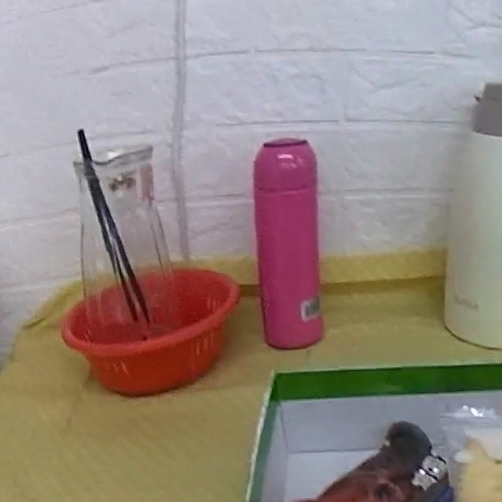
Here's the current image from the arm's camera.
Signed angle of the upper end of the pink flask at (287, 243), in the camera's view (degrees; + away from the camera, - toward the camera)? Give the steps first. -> Ends: upper (285, 139); lower (294, 348)
Axis, lower to upper (right, down, forward): (-0.08, -0.96, -0.25)
Result: -15
